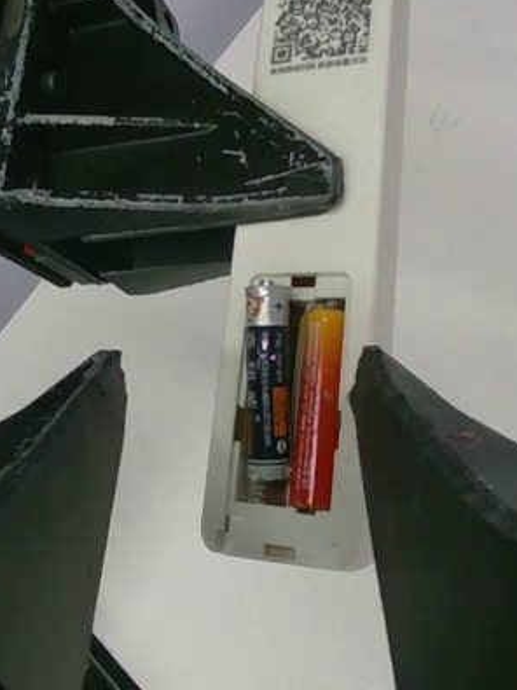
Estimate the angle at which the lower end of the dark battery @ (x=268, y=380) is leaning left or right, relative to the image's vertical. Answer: 0 degrees
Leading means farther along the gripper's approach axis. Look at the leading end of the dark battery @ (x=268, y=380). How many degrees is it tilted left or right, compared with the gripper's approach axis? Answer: 0 degrees
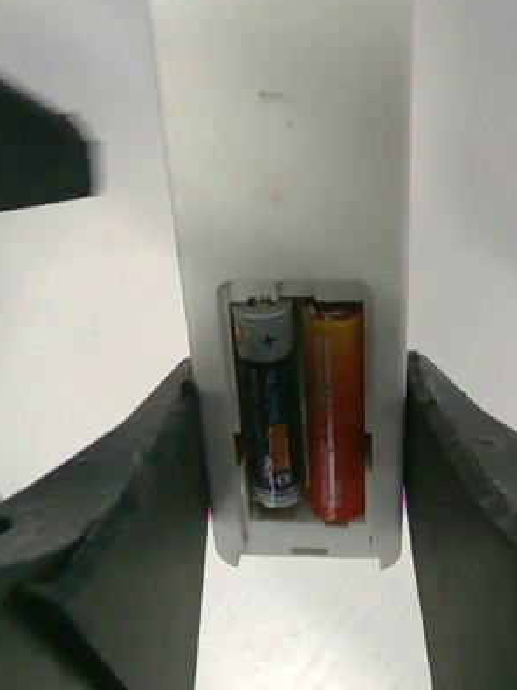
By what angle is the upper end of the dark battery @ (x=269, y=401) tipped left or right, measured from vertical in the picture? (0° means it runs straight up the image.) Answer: 4 degrees left
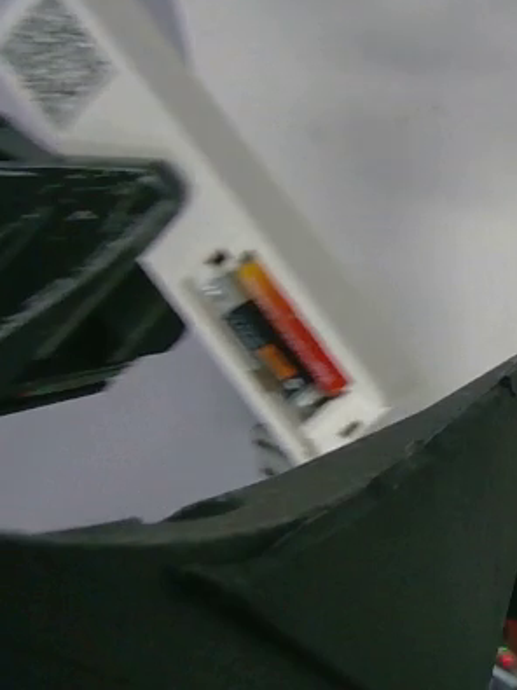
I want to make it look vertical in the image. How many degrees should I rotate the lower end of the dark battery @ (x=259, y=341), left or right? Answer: turn it 38 degrees left
